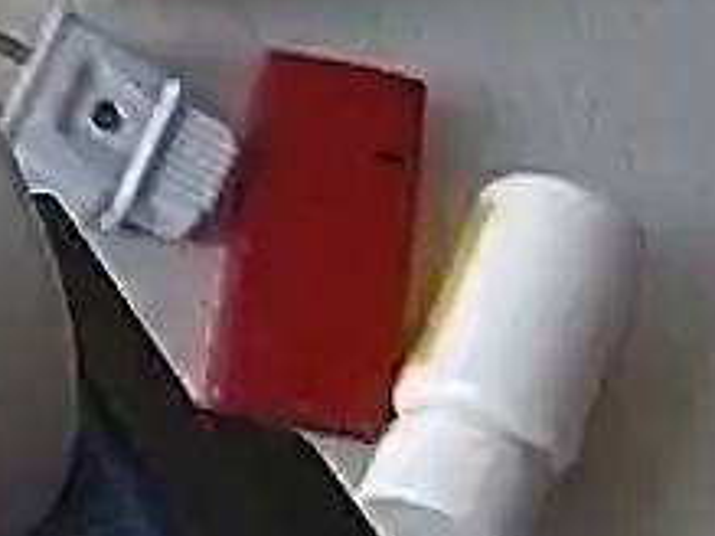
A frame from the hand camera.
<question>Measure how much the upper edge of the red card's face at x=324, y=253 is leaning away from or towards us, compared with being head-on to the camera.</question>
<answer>Away from us by 19°.</answer>
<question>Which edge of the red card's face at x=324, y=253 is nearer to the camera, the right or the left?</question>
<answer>The left edge.</answer>
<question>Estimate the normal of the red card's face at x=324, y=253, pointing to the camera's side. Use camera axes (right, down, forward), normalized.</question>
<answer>x=0.34, y=-0.31, z=-0.89</answer>
